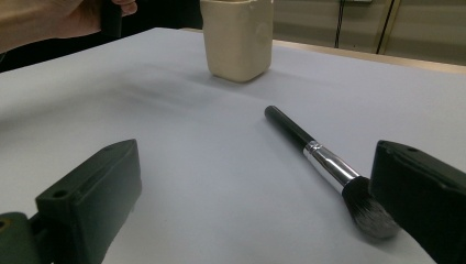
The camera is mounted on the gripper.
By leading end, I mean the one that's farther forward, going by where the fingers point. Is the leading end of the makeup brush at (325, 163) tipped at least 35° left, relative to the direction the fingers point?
Nope.
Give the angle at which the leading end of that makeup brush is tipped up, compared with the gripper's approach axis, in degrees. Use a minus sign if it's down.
14
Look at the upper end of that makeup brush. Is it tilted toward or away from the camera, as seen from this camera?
Away.
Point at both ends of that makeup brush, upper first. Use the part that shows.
(268, 106) and (395, 234)
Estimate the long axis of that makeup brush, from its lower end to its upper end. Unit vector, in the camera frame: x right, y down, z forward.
[-0.31, -0.51, 0.80]
